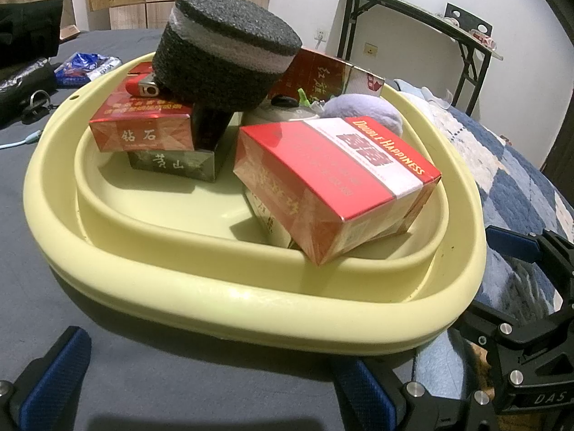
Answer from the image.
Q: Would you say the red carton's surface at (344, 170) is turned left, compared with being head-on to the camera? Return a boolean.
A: false
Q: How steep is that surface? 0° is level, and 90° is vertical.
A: 3 deg
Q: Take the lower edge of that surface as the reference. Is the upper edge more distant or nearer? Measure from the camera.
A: more distant
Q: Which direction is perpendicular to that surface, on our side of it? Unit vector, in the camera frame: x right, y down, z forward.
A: (0.28, -0.68, -0.68)
